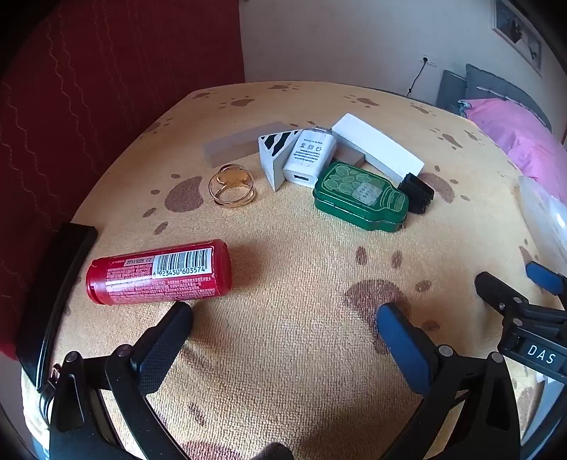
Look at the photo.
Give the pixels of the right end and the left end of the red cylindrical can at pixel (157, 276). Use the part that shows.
(231, 265) and (85, 286)
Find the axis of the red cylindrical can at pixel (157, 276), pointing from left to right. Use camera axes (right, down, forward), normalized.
(0.98, -0.16, 0.10)
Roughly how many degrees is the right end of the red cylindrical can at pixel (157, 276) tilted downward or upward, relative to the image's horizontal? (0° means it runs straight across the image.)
upward by 8°
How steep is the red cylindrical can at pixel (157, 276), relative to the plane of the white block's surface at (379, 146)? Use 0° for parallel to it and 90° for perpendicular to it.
17°
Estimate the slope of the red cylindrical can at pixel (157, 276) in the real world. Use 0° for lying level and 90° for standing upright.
1°
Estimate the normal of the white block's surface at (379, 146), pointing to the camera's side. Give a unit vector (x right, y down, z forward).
(-0.23, -0.18, -0.96)
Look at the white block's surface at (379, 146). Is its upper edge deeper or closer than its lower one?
deeper
